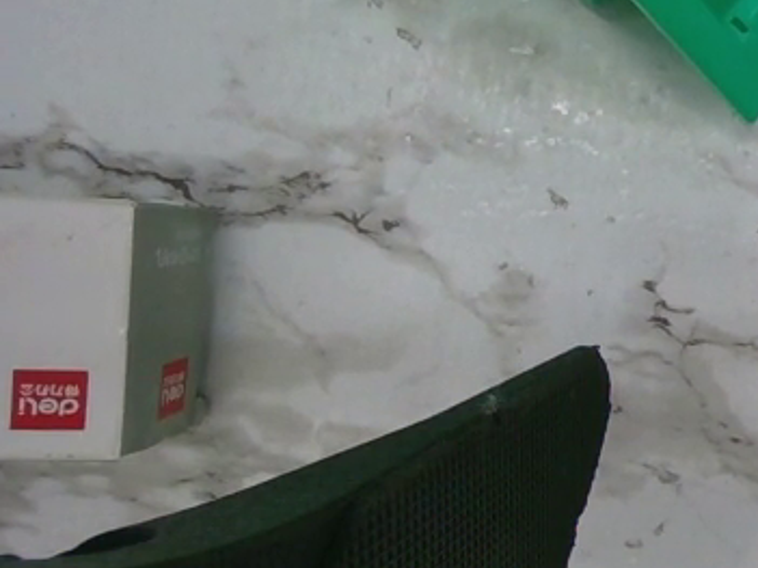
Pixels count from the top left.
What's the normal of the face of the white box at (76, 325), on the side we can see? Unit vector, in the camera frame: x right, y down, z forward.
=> x=-0.25, y=0.08, z=-0.97
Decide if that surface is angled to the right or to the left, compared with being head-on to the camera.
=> Left
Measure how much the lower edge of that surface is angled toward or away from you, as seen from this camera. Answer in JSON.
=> {"direction": "away", "degrees": 7}
